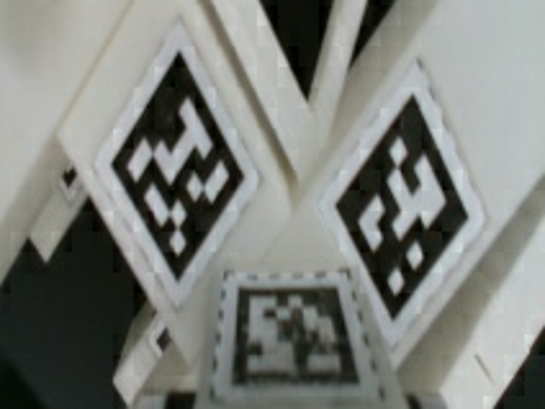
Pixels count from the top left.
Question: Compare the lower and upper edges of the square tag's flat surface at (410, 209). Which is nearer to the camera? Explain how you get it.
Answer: Normal (right, down, forward): x=0.01, y=0.26, z=-0.97
Result: upper

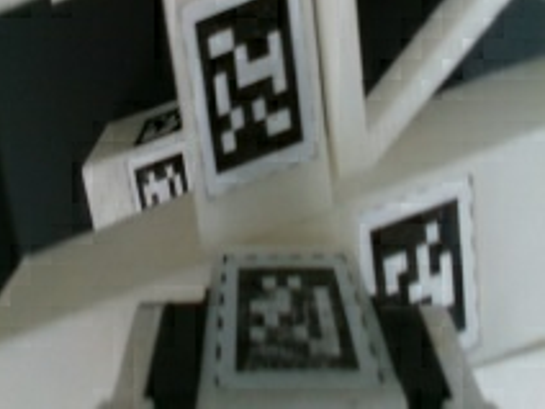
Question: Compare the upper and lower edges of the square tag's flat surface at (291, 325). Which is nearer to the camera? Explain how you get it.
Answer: Normal (right, down, forward): x=0.02, y=-0.92, z=-0.38
Result: lower

